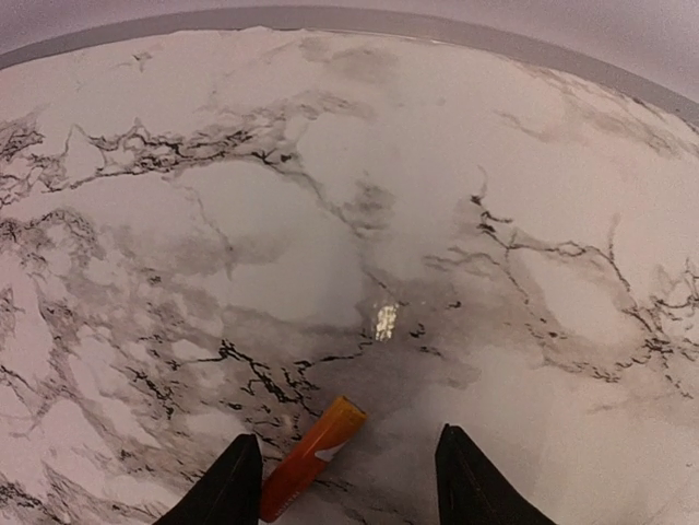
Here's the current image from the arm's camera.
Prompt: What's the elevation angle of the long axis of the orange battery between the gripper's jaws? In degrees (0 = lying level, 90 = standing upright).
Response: 6°

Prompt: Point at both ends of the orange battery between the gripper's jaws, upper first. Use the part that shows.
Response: (354, 405) and (258, 516)

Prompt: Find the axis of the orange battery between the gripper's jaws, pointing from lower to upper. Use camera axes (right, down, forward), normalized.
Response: x=0.60, y=-0.80, z=0.07

